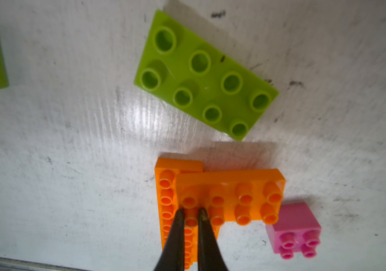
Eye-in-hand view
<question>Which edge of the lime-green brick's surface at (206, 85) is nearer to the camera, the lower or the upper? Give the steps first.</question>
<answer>Normal (right, down, forward): [-0.03, 0.47, -0.88]
Result: the upper edge</answer>
